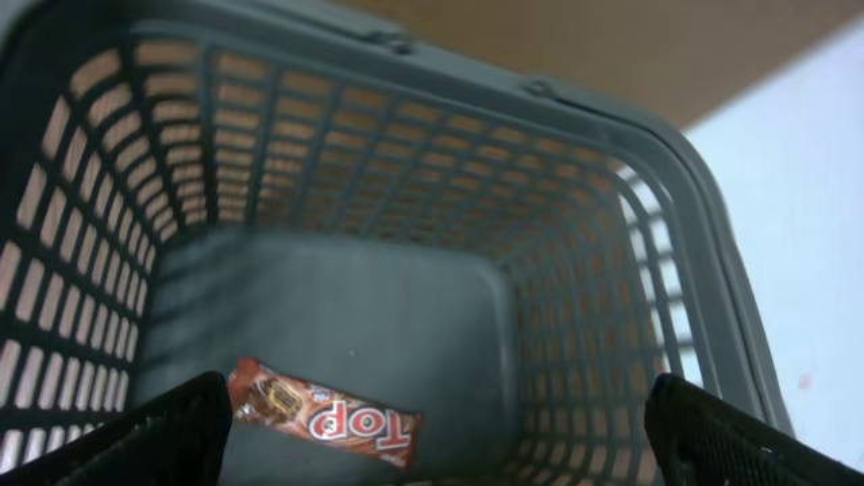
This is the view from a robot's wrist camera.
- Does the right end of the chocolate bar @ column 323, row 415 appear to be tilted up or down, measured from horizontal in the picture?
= down
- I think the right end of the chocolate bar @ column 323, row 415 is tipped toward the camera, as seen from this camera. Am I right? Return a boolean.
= false
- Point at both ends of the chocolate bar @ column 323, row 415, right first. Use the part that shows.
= column 415, row 444 and column 226, row 385
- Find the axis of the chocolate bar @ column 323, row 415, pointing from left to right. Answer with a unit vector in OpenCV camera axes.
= [0.89, 0.39, 0.23]
